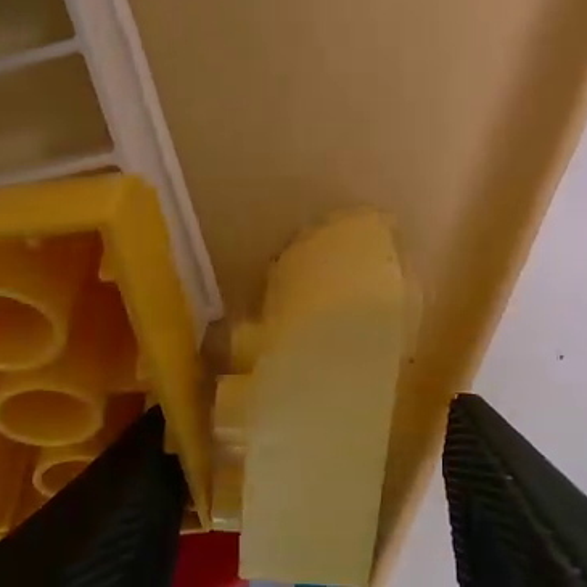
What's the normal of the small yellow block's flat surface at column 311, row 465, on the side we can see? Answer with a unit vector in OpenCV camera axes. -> [0.00, 0.49, -0.87]
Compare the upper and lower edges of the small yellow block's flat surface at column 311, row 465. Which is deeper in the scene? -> lower
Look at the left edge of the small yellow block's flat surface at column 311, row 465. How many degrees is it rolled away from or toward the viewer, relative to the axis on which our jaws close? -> 2 degrees toward
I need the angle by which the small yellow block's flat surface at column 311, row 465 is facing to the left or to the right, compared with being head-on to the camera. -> 2 degrees right
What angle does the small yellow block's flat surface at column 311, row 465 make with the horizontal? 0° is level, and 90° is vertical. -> 3 degrees
